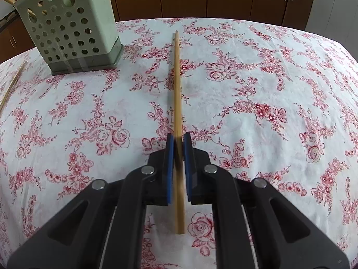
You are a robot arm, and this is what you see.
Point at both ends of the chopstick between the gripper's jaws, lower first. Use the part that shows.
[179, 234] and [176, 30]

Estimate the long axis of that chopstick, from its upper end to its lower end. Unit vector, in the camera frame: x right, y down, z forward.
(0.02, 0.89, -0.45)

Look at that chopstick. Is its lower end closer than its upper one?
Yes

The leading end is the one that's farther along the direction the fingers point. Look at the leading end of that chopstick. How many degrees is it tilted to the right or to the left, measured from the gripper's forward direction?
Left by 1°

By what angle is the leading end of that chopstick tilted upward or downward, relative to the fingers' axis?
Up by 36°

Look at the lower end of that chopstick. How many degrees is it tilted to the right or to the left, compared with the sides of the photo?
Right by 1°

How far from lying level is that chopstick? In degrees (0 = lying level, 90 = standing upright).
1°

